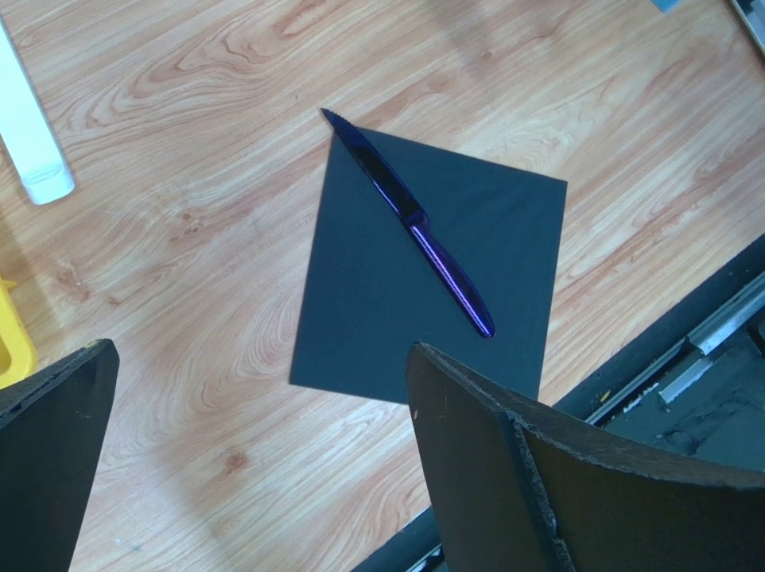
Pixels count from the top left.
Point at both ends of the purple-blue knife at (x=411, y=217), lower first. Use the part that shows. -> (x=494, y=335) and (x=328, y=102)
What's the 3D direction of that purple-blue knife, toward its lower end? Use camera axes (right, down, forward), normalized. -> (0.57, 0.80, 0.17)
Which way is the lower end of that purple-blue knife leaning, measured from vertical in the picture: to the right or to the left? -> Right
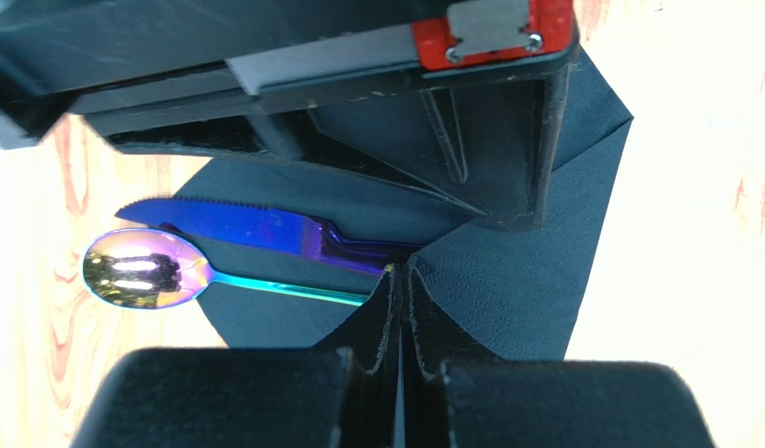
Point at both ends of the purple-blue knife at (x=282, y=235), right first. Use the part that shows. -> (x=417, y=265) and (x=119, y=198)
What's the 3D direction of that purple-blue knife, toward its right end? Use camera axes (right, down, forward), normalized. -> (0.94, 0.19, -0.28)
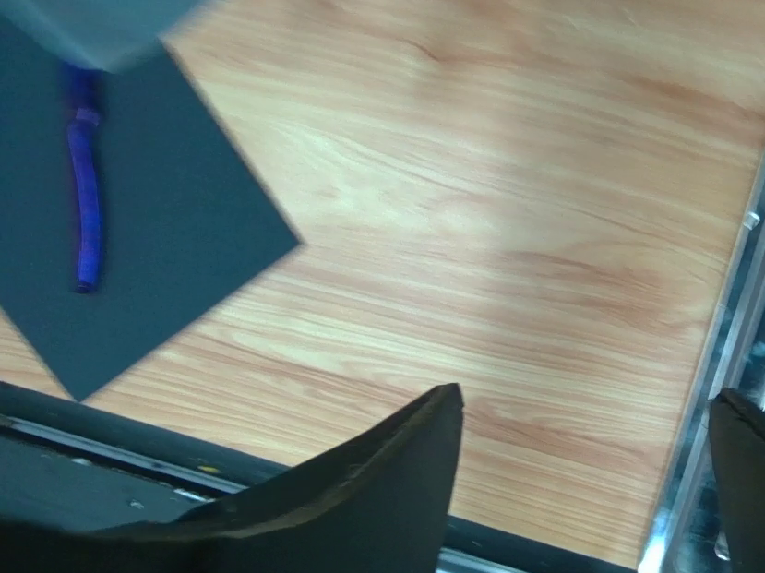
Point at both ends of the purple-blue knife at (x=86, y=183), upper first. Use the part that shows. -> (x=79, y=66) and (x=93, y=293)
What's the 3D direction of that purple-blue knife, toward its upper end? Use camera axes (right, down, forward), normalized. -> (0.09, -0.96, -0.26)
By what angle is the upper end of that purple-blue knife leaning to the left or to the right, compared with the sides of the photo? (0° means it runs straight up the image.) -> 3° left
